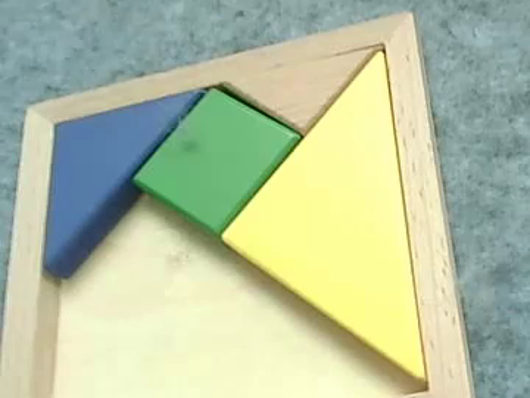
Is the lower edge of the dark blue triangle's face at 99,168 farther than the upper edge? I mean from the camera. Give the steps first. Normal (right, down, forward): [-0.45, -0.46, -0.77]
Result: no
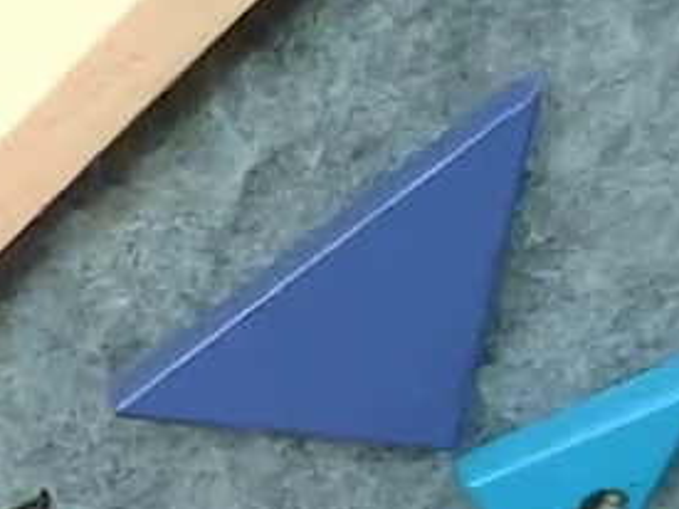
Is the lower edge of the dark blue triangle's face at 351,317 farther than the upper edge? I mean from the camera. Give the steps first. Normal (right, down, forward): [0.14, 0.26, -0.96]
Result: yes
